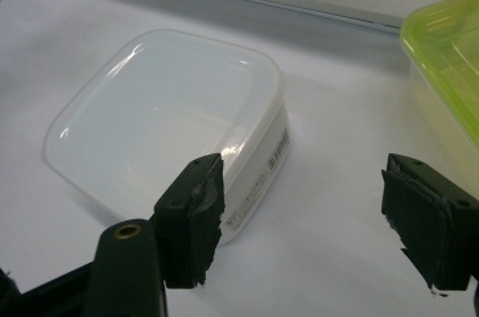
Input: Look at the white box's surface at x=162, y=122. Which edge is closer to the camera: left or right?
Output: The right edge
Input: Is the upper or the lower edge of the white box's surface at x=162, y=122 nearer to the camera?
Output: The lower edge
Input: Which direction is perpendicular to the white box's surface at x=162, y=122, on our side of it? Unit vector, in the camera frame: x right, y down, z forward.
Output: x=-0.31, y=-0.44, z=-0.84
